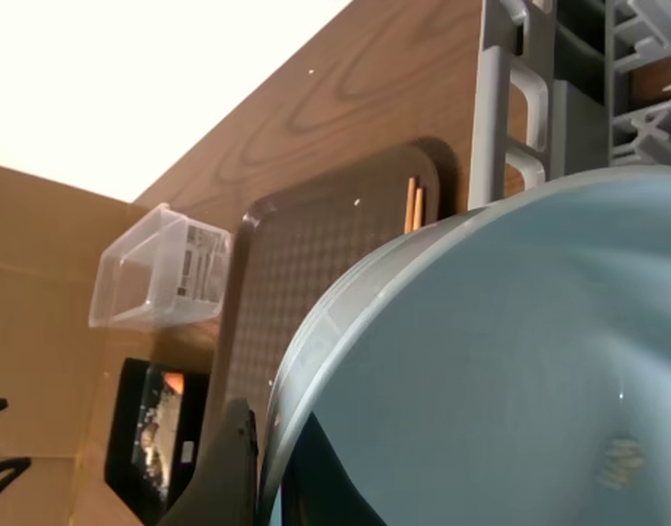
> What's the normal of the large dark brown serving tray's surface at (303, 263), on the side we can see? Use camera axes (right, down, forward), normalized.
[-0.77, -0.22, -0.60]
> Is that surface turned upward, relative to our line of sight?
yep
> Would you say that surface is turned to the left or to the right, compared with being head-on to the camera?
left
